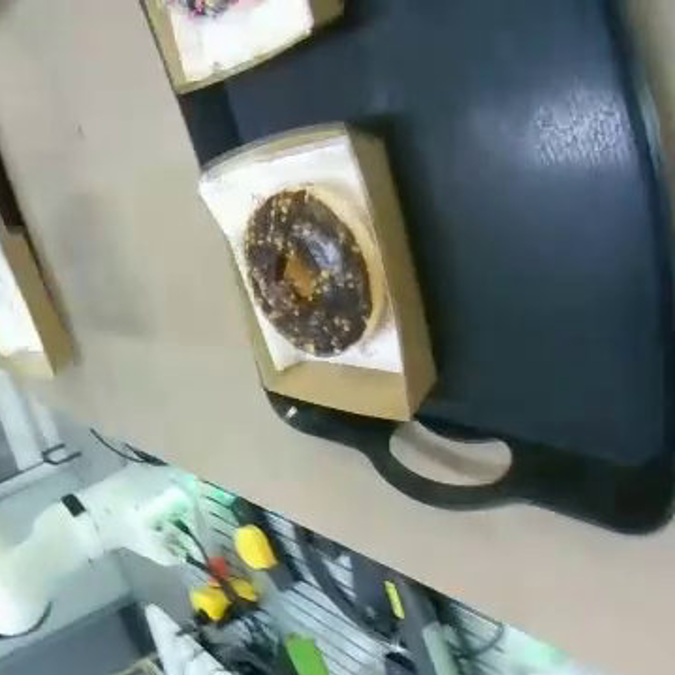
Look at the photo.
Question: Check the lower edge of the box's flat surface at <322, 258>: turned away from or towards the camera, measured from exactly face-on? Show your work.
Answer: Normal (right, down, forward): (-0.68, 0.34, -0.65)
Result: Away.

